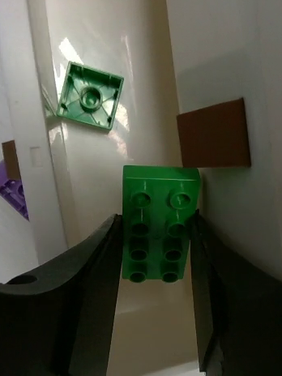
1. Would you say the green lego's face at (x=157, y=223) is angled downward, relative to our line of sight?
yes
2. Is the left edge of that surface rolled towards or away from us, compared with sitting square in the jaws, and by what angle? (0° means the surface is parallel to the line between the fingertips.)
4 deg towards us
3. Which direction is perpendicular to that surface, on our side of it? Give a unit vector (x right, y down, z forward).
[-0.02, 0.56, -0.83]
